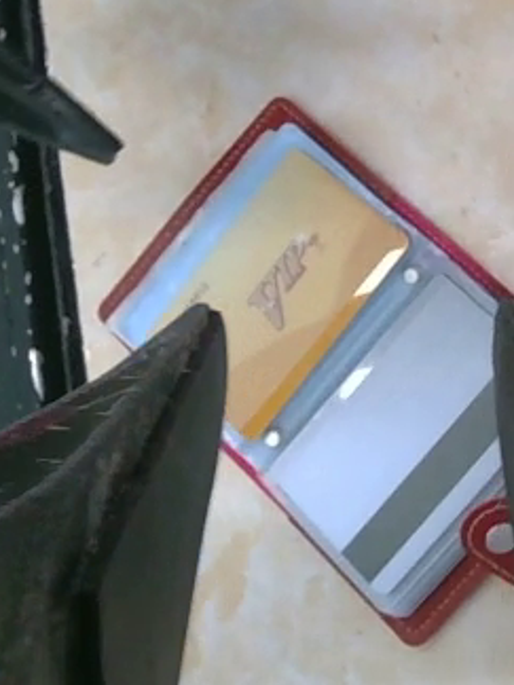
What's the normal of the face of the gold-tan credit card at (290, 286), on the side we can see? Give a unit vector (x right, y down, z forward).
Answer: [-0.40, -0.02, -0.92]
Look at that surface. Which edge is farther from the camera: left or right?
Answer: left
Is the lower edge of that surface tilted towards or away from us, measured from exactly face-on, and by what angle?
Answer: towards by 5°
